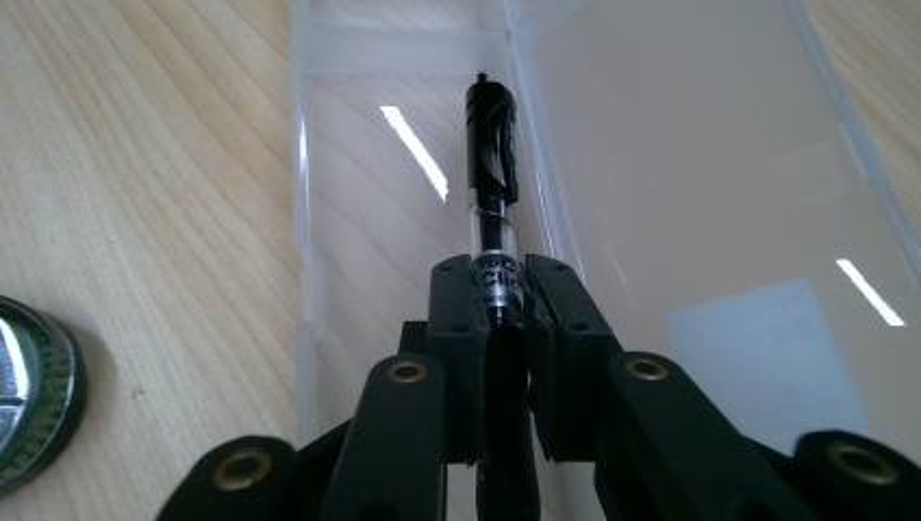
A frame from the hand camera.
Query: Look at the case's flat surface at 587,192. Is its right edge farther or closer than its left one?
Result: farther
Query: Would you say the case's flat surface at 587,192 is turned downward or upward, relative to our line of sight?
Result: up
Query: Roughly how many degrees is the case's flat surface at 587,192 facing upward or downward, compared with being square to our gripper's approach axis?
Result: 38 deg up
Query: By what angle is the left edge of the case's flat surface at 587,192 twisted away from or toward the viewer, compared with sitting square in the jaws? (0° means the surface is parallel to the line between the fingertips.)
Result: 9 deg toward
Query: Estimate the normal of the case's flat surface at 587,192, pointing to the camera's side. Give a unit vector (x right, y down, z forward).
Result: (0.17, -0.34, -0.92)
